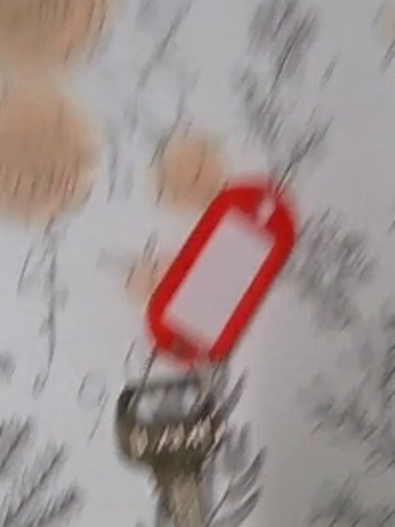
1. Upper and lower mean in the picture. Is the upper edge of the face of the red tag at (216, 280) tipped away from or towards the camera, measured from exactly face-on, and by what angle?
7 deg away
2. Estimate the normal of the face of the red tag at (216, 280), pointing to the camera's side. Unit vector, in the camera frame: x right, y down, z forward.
x=0.09, y=-0.14, z=-0.99
